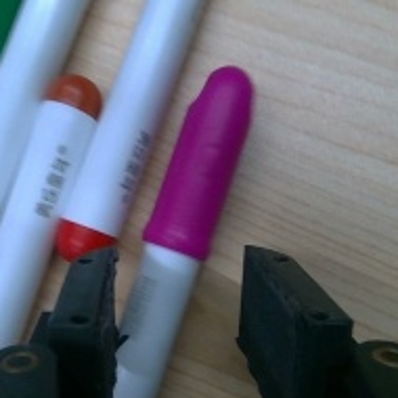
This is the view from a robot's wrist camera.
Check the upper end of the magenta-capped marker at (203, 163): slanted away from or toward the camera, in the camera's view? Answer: Away.
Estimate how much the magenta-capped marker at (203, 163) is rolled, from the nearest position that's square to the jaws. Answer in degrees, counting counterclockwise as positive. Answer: -20
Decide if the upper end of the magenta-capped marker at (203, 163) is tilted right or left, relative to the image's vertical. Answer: Right.
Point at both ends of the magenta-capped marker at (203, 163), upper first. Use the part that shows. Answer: (239, 68) and (171, 250)
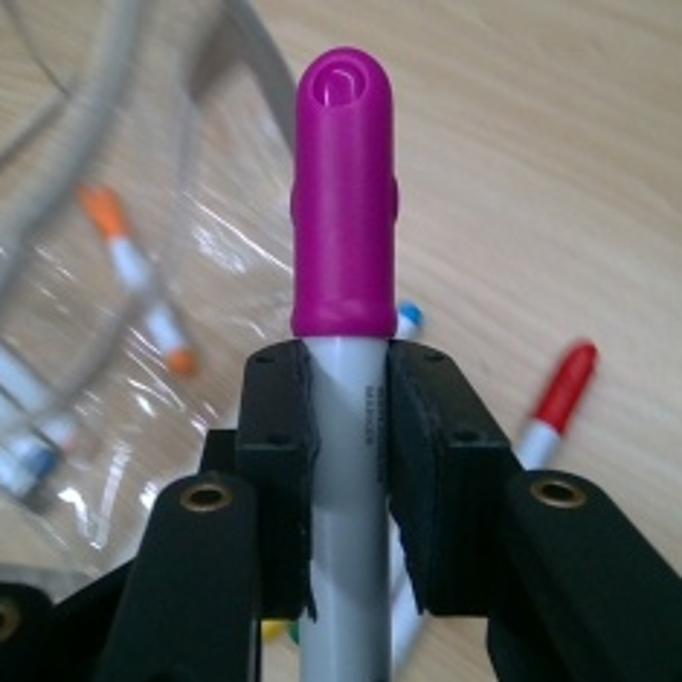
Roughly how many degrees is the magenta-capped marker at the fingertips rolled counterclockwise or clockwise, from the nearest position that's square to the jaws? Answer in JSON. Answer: {"direction": "counterclockwise", "degrees": 1}
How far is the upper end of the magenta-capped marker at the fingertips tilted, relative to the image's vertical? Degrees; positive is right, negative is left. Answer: -1
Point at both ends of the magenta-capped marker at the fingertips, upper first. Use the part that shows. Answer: (343, 50) and (347, 336)
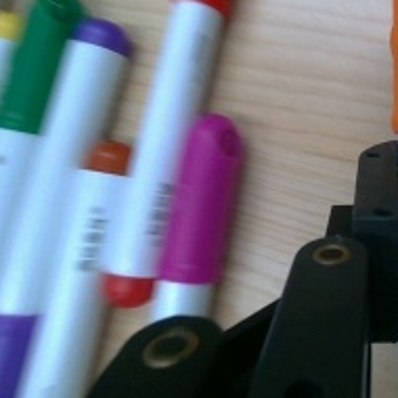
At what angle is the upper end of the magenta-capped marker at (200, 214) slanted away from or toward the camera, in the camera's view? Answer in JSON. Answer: {"direction": "toward", "degrees": 3}
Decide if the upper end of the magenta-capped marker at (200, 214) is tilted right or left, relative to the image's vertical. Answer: Right.
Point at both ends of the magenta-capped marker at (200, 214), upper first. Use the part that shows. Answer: (220, 115) and (179, 320)
